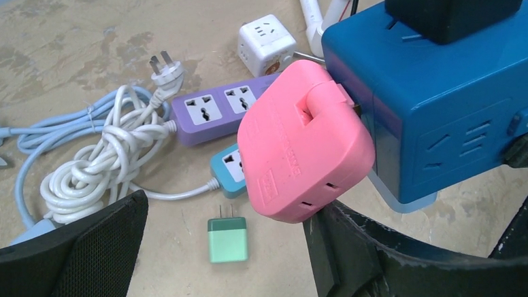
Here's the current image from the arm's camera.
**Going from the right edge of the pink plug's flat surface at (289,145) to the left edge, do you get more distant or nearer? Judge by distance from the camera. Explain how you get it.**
Normal (right, down, forward): [-0.66, -0.27, -0.70]
Result: more distant

